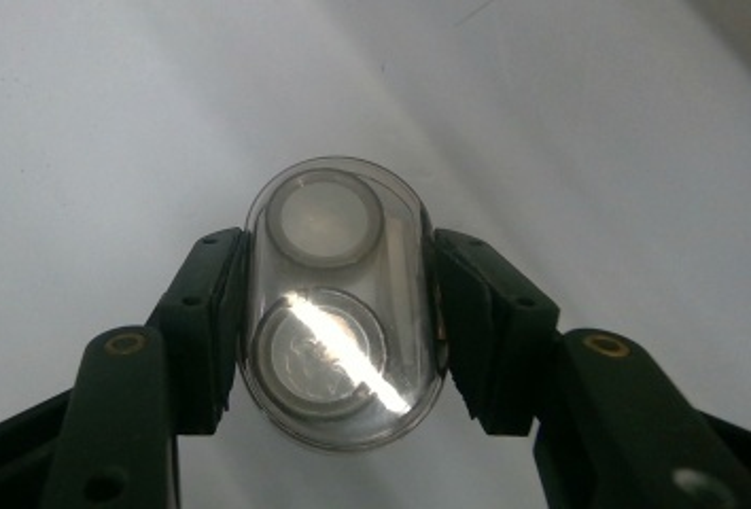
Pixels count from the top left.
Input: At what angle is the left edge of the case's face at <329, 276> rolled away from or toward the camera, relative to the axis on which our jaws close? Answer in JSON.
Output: {"direction": "none", "degrees": 0}
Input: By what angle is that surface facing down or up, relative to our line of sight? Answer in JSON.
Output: {"direction": "up", "degrees": 22}
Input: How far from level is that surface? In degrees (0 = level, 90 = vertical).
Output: 17 degrees.
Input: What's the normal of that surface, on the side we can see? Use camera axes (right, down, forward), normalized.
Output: (0.15, -0.42, -0.90)
